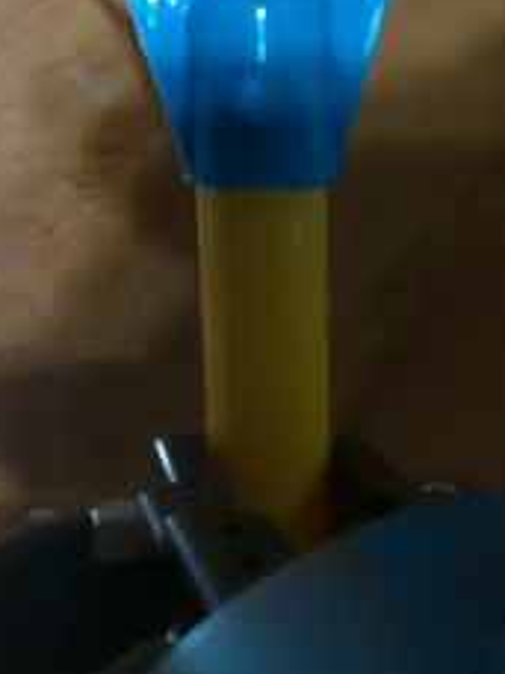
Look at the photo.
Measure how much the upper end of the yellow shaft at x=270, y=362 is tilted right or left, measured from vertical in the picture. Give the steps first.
Ends: upper x=259, y=186; lower x=281, y=546
Result: 3 degrees left.

